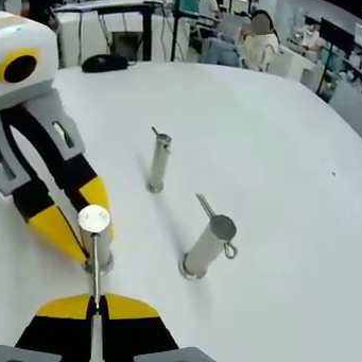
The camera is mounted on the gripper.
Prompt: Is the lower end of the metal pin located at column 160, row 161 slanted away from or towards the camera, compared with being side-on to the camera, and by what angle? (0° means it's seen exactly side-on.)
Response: away by 40°

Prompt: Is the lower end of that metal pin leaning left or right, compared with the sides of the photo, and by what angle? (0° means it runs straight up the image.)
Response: left by 11°

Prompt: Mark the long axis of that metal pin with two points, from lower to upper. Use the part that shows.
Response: column 153, row 192 and column 165, row 129

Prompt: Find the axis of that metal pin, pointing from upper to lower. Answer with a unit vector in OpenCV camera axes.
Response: (-0.23, 0.70, 0.68)

